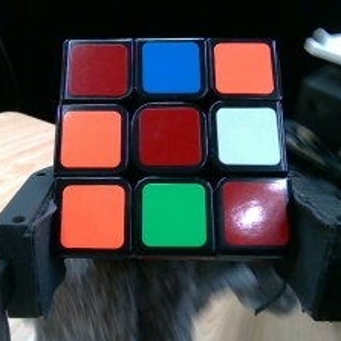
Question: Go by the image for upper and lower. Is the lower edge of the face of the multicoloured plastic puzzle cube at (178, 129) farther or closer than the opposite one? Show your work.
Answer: Normal (right, down, forward): [0.08, -0.20, -0.98]
Result: closer

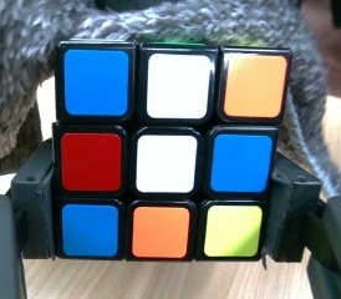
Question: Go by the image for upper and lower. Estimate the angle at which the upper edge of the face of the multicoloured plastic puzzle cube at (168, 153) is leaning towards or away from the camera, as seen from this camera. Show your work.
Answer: Normal (right, down, forward): [0.16, 0.22, -0.96]
Result: 14° towards the camera

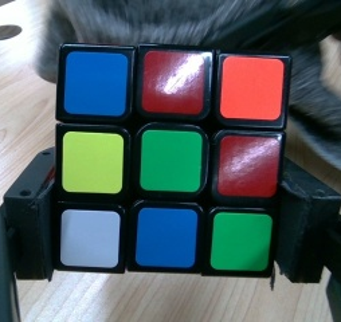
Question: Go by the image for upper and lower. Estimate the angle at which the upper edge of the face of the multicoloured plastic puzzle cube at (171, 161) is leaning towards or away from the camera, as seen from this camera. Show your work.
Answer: Normal (right, down, forward): [0.12, 0.07, -0.99]
Result: 4° towards the camera

